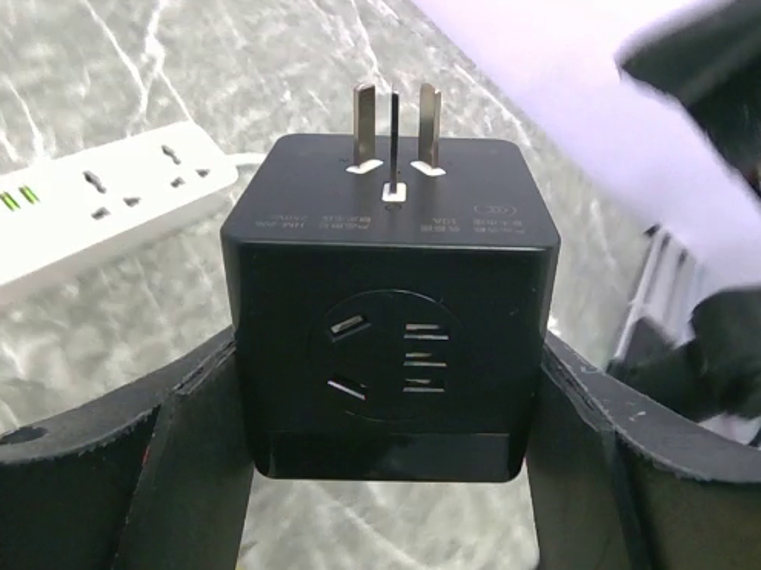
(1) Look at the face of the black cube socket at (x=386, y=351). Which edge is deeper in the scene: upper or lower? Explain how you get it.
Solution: Normal (right, down, forward): (-0.06, 0.48, -0.87)
Result: Lower
